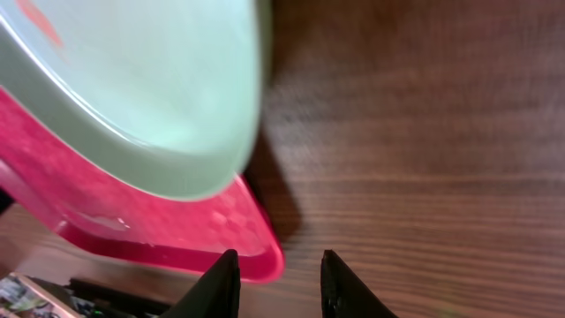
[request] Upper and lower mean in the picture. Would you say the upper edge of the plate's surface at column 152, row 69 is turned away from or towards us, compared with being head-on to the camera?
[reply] towards us
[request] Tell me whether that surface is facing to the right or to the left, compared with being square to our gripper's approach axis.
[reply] to the left
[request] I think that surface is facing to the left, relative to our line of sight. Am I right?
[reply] yes
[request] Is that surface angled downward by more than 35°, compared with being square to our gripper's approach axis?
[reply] no
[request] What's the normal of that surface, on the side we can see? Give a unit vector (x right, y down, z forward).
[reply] x=-0.34, y=0.59, z=-0.73
